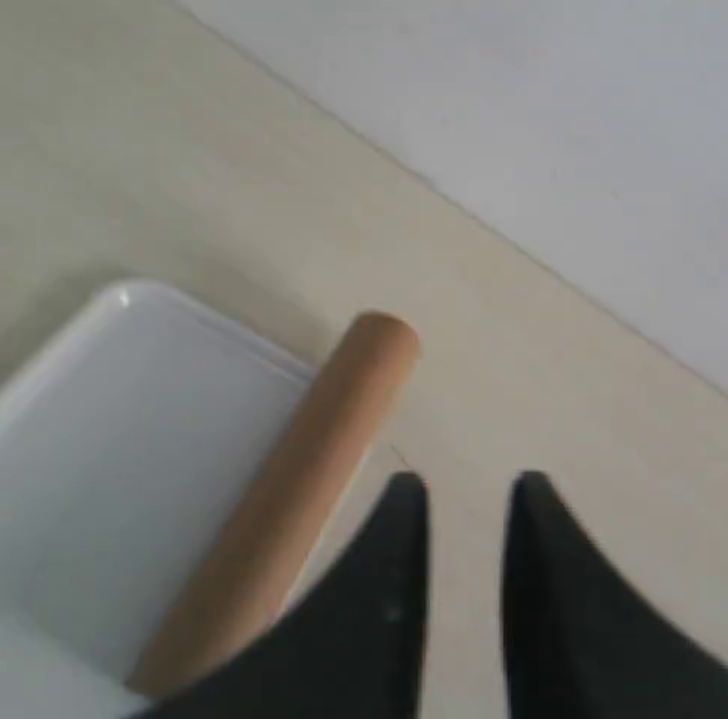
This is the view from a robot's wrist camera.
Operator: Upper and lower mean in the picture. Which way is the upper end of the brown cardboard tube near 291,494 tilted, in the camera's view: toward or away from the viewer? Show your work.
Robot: Ends: upper 394,317; lower 167,707
Axis, lower to upper (right, down, forward): (0.43, -0.75, 0.50)
Result: away from the viewer
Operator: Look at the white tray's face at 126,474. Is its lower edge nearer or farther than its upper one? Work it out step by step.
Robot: Normal (right, down, forward): (0.30, -0.46, -0.83)
Result: nearer
